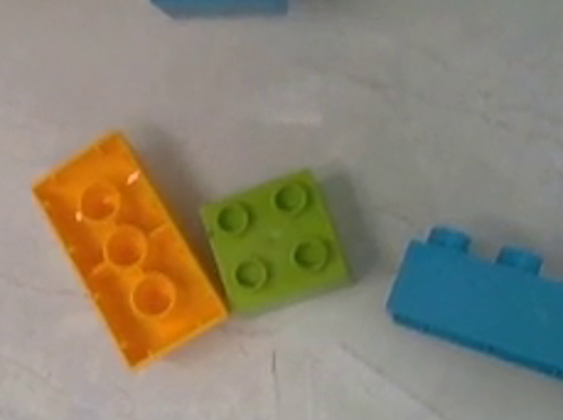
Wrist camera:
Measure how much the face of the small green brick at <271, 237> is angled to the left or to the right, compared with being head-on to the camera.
left by 8 deg
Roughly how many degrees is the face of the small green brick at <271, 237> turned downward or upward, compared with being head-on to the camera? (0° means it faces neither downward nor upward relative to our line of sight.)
up by 11 deg
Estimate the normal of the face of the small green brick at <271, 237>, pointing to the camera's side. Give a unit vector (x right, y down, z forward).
[-0.12, -0.22, -0.97]
